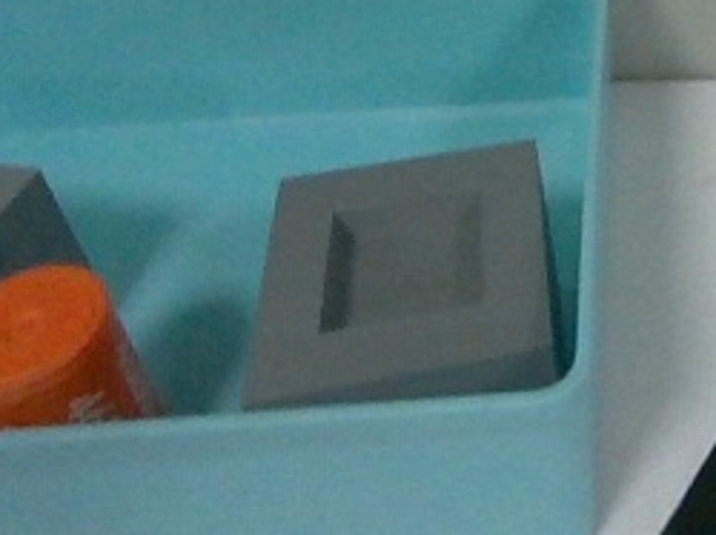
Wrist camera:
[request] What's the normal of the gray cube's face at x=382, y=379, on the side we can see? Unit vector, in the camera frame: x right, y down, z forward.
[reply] (-0.20, -0.67, -0.72)
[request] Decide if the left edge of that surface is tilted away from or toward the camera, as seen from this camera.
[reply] Away from the camera.
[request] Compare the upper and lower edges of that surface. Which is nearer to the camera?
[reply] The lower edge.
